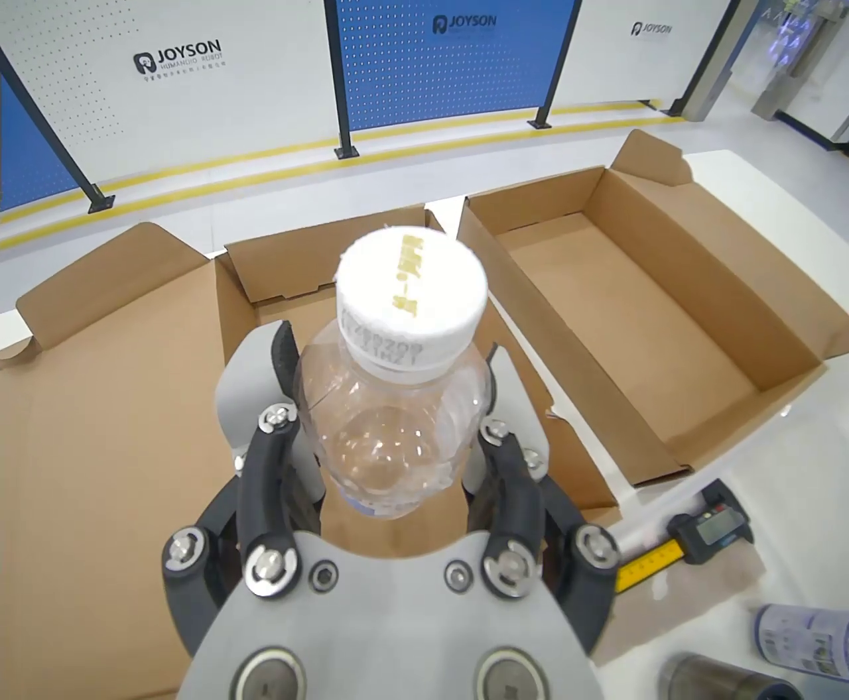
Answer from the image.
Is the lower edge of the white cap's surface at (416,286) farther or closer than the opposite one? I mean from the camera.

Closer.

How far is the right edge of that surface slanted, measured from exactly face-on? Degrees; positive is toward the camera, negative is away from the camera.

-8

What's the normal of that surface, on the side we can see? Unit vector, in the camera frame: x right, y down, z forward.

x=0.14, y=-0.49, z=-0.86

